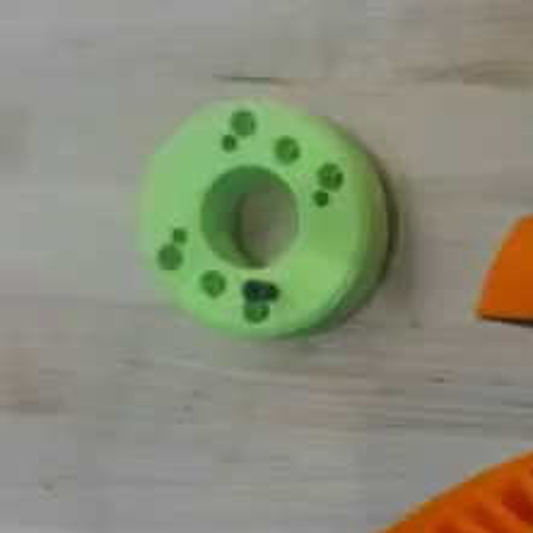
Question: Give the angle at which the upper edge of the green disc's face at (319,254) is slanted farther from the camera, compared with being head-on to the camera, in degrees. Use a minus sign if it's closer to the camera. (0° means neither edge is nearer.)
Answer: 7

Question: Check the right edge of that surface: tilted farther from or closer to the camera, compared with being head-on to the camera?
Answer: closer to the camera

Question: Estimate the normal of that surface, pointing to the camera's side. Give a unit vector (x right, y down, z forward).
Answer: x=-0.53, y=-0.10, z=-0.84

